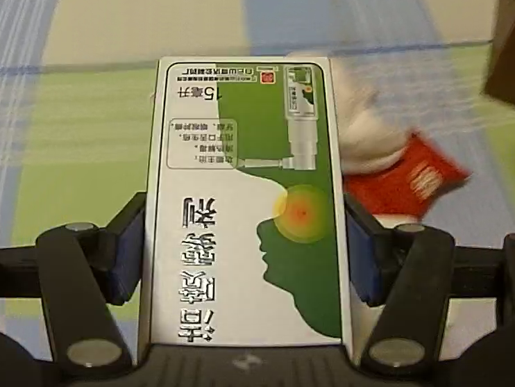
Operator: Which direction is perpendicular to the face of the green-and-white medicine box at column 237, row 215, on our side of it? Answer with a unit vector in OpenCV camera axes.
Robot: x=0.03, y=-0.34, z=-0.94
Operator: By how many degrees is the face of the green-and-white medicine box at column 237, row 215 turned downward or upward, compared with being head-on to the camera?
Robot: Upward by 18°
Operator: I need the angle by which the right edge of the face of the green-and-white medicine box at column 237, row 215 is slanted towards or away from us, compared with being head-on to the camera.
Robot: 0°
